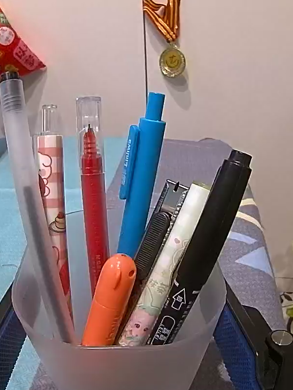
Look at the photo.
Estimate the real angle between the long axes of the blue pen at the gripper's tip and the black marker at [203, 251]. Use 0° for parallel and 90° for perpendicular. 10°
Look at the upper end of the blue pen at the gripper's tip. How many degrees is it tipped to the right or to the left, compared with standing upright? 10° right
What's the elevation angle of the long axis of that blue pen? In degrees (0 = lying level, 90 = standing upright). 73°
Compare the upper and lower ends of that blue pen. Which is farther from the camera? lower
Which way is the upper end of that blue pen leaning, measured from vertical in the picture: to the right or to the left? right
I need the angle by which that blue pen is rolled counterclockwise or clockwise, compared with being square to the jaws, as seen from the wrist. 7° CW
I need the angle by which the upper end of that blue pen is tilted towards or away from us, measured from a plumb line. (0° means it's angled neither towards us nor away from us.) 14° away
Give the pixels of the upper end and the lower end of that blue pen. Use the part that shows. [152, 92] and [128, 256]
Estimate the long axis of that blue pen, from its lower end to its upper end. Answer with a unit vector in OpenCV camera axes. [0.15, -0.95, -0.27]
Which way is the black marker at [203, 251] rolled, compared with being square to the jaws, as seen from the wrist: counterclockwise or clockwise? CW
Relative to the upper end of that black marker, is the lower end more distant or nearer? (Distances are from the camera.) more distant
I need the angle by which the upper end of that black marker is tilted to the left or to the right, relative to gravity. 16° right
